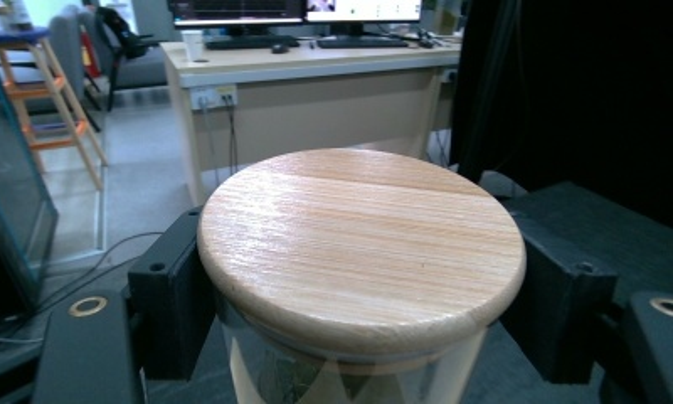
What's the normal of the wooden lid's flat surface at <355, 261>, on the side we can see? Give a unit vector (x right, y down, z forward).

x=0.05, y=-0.83, z=-0.56

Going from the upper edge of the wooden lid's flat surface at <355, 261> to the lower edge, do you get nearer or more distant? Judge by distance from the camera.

nearer

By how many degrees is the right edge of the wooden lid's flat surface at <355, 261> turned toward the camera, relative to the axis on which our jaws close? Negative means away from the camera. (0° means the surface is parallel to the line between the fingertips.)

-1

